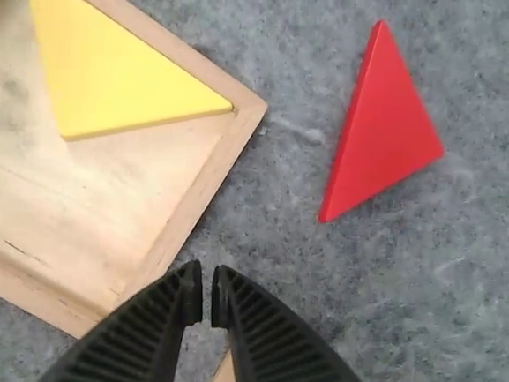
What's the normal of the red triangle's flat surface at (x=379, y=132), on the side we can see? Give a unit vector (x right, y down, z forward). (0.25, -0.05, -0.97)
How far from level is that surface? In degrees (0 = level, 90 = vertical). 2°
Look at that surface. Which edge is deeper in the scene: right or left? the right edge
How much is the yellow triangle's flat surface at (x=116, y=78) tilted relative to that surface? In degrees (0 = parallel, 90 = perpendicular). 2°
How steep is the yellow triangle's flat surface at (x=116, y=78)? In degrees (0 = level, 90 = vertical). 4°
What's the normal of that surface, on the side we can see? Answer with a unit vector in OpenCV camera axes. (0.21, -0.04, -0.98)
